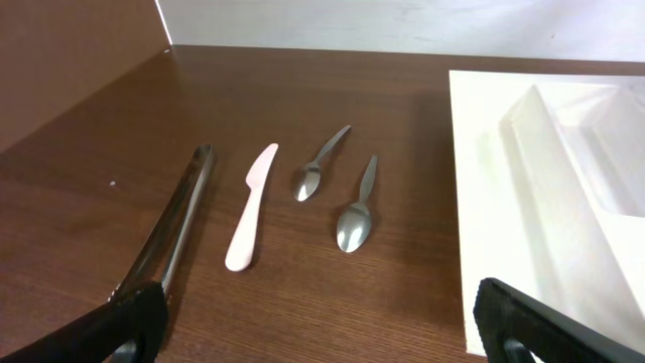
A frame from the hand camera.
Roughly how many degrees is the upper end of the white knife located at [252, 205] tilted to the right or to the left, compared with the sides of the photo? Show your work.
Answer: Ends: upper [267, 141]; lower [236, 271]
Result: Right by 13°
